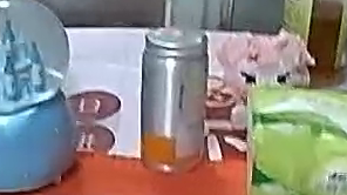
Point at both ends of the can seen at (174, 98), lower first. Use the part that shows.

(175, 169) and (174, 27)

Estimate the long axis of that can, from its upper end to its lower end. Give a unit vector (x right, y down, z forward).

(0.01, 0.94, 0.34)

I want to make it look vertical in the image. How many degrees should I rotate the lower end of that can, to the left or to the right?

0°

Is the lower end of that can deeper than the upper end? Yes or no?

Yes

